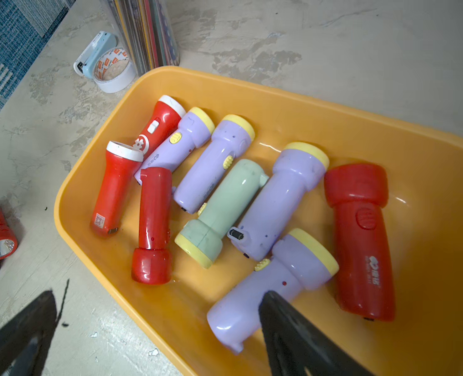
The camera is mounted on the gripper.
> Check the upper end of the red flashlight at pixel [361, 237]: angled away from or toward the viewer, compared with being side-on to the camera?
away
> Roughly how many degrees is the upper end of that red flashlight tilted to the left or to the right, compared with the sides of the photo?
5 deg left
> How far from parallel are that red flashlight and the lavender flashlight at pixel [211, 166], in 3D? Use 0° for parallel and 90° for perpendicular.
32 deg
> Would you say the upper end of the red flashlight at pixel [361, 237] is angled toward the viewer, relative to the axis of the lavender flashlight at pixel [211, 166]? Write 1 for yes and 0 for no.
1
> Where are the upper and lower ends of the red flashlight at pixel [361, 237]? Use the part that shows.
[354, 163] and [369, 319]
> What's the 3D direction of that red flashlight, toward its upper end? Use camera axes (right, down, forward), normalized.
x=0.06, y=-0.95, z=0.29
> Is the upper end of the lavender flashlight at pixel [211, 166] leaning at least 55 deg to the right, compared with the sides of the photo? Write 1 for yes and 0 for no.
0
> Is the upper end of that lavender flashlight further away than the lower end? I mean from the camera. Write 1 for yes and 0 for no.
1
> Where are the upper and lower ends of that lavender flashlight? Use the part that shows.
[245, 120] and [180, 207]
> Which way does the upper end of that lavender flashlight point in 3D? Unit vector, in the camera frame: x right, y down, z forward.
x=0.58, y=-0.78, z=0.22
